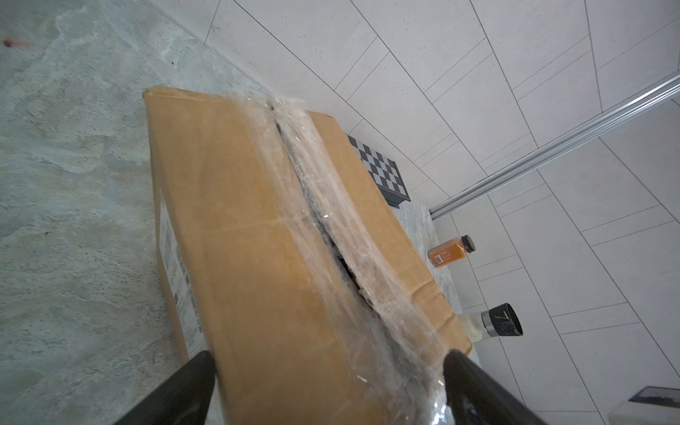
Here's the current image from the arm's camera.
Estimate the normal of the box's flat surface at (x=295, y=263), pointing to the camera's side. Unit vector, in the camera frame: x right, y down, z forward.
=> (0.50, -0.50, -0.70)
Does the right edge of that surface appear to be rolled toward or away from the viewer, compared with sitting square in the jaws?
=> Away from the viewer
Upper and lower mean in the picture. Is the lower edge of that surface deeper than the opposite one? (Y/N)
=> N
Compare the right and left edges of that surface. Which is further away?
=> The right edge
